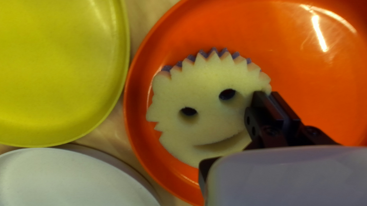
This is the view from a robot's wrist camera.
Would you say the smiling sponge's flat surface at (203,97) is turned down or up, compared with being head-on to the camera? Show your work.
Normal (right, down, forward): (-0.06, 0.46, -0.89)
Result: down

